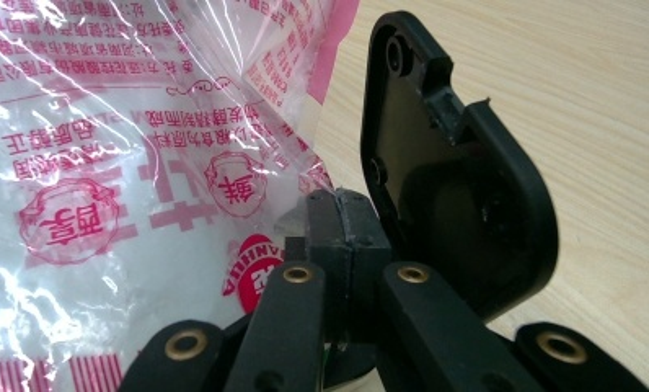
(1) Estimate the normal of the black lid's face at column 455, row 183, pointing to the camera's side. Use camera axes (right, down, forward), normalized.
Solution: x=-0.95, y=0.28, z=-0.10
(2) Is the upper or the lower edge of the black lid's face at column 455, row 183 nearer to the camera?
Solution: Upper.
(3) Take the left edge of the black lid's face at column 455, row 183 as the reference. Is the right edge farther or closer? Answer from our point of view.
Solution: Closer.
